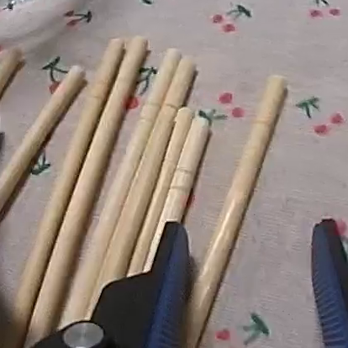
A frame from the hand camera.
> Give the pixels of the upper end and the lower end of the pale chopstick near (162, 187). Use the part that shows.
(188, 107) and (137, 267)
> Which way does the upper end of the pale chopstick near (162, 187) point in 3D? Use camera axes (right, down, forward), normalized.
[0.27, -0.86, 0.43]
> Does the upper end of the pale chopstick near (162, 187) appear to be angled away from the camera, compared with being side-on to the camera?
Yes.
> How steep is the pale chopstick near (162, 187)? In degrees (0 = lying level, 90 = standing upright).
3°.
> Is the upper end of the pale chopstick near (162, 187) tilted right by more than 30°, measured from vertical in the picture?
No.
